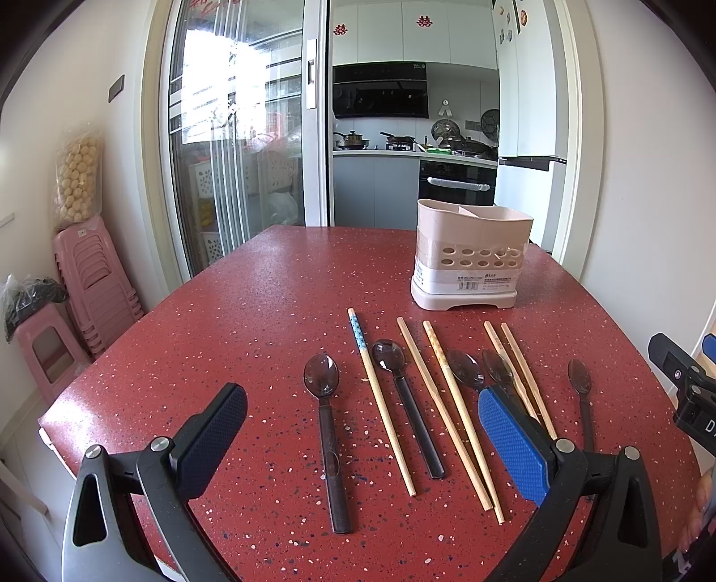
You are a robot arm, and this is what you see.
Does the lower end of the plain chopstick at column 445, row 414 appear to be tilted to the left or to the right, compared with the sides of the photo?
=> to the right
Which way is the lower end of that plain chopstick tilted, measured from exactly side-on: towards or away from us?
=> towards us
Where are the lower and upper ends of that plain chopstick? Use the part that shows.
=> column 488, row 510 and column 397, row 318
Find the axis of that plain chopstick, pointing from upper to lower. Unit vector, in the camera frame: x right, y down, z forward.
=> x=0.17, y=0.48, z=-0.86
